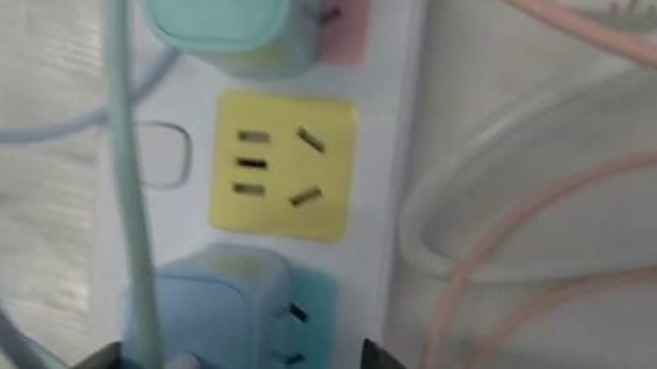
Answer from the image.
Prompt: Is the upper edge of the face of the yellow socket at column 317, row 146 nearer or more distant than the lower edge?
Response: more distant

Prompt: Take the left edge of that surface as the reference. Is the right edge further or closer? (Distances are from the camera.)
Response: further

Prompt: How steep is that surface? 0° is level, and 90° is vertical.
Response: 18 degrees

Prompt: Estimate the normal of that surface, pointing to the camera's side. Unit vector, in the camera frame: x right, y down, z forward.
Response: (0.17, -0.11, -0.98)

